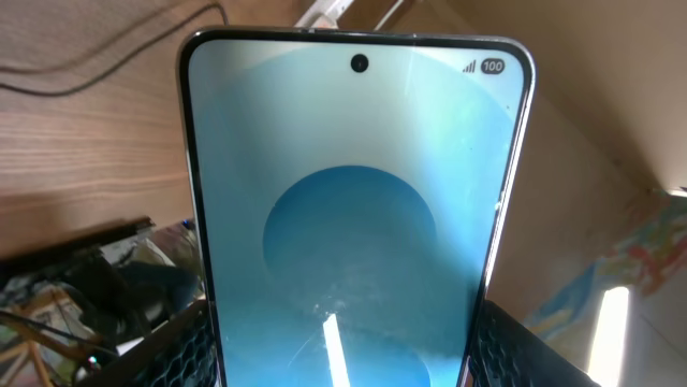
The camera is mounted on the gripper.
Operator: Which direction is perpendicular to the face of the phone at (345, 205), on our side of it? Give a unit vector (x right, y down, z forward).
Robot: x=0.04, y=0.35, z=-0.94
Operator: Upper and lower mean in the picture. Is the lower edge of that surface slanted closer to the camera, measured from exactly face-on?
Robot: no
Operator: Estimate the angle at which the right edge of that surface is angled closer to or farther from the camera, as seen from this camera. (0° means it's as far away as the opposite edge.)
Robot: farther by 2 degrees
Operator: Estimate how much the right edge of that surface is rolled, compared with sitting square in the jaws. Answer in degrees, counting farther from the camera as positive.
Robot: 2
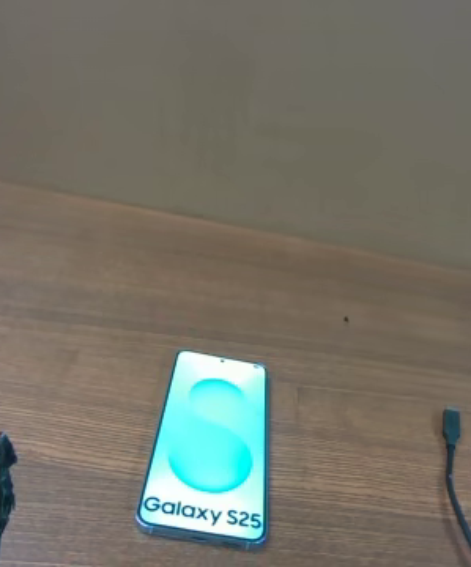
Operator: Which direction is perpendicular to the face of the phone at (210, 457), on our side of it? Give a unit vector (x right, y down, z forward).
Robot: x=0.19, y=-0.84, z=-0.51
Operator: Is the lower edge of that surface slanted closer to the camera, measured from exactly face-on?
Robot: yes
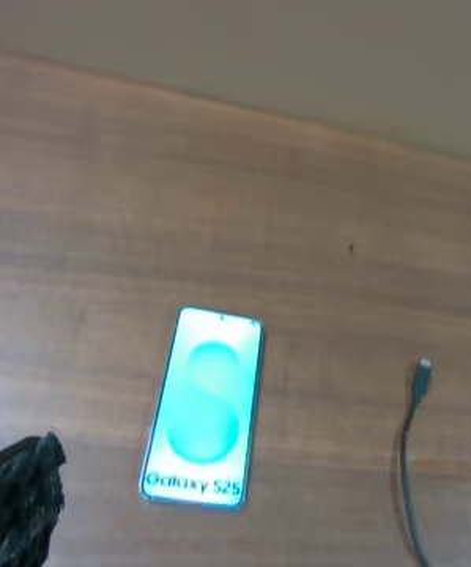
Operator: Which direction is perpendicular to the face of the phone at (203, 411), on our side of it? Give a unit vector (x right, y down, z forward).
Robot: x=0.15, y=-0.52, z=-0.84
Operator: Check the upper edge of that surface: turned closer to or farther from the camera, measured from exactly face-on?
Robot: farther
